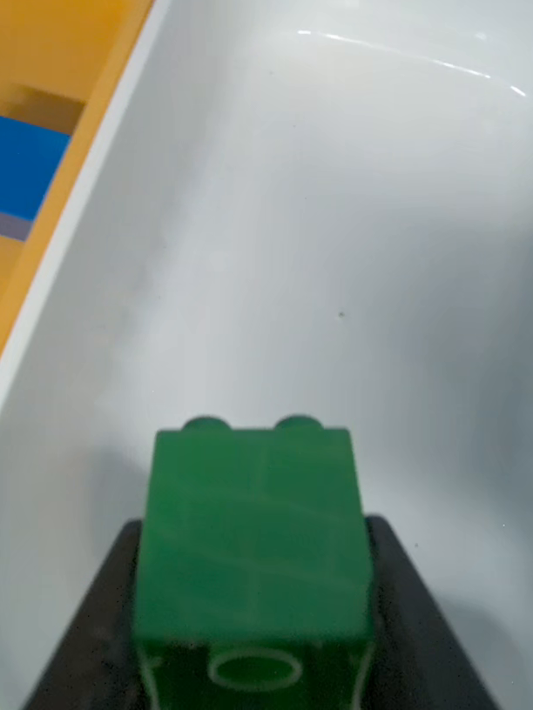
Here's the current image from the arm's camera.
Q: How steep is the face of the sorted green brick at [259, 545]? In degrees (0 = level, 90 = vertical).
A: 23°
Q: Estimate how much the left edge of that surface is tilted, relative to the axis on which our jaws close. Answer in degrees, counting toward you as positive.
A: 0
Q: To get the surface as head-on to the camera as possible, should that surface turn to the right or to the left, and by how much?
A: turn it to the left by 1°
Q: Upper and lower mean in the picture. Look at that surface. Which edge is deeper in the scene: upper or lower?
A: the upper edge
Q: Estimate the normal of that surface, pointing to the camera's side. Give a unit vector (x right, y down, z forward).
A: (0.02, -0.54, -0.84)
